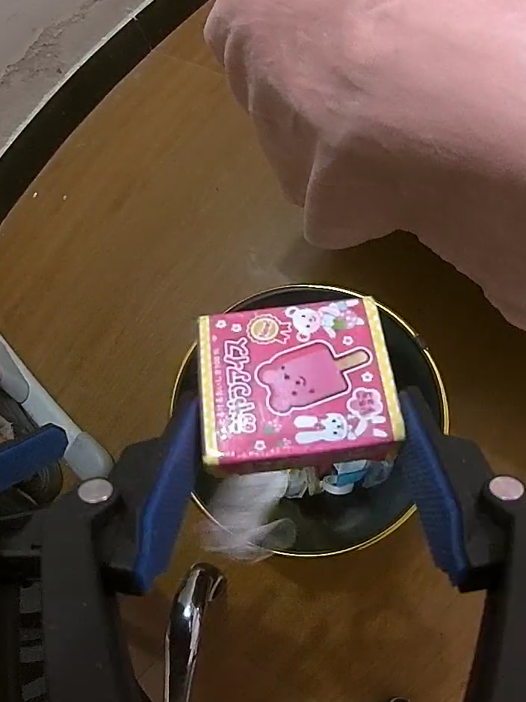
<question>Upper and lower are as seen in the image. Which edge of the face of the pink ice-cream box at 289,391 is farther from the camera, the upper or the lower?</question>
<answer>The upper edge</answer>
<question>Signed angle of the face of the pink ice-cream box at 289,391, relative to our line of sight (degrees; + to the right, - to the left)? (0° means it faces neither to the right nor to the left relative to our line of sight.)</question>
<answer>-2</answer>
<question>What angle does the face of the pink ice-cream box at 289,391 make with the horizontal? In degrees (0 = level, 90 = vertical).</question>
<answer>20 deg</answer>
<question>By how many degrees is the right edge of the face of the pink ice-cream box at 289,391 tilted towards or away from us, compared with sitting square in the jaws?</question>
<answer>1 deg towards us</answer>
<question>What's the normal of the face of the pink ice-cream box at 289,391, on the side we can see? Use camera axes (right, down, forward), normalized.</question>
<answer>(-0.08, -0.48, -0.88)</answer>
